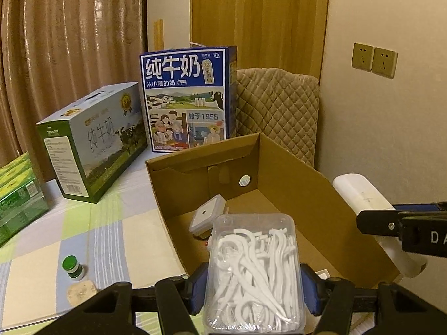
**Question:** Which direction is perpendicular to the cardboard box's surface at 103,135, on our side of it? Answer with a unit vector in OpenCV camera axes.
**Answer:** x=0.97, y=0.08, z=-0.22

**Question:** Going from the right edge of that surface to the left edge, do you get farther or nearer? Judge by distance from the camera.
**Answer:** nearer

